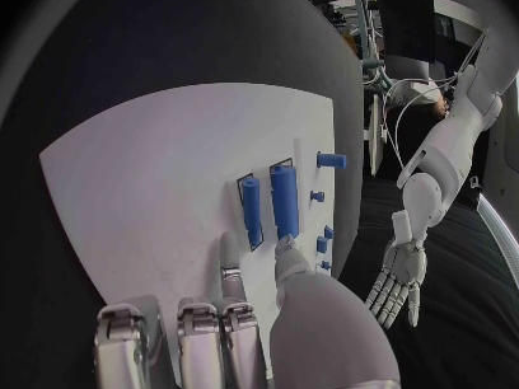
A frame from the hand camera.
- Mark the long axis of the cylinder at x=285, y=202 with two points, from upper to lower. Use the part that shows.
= x=282, y=166 and x=288, y=237
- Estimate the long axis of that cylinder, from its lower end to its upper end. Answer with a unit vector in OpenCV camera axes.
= x=-0.17, y=-0.94, z=-0.30
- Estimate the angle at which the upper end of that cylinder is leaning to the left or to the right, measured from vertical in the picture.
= To the left by 5 deg
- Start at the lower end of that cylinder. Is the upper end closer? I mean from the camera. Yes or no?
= Yes
